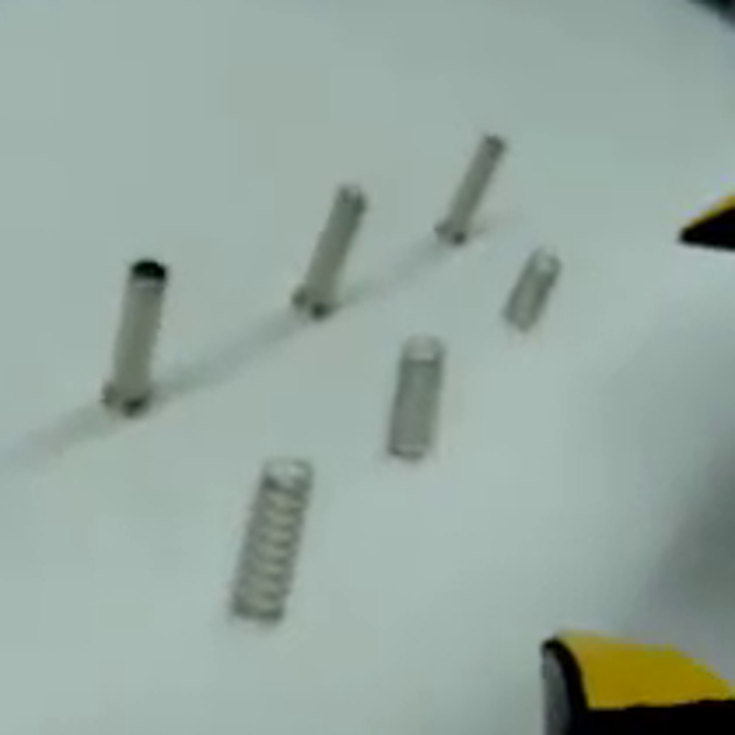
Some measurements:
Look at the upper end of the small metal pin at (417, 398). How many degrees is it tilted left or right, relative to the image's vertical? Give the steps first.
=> Ends: upper (425, 337); lower (407, 460)
Result: right by 8°
